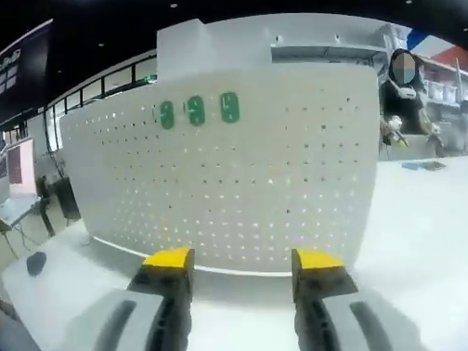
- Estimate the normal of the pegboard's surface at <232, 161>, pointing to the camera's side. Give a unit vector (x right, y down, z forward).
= x=-0.22, y=0.33, z=-0.92
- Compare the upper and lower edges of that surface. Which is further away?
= Lower
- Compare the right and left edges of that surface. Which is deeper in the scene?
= Left
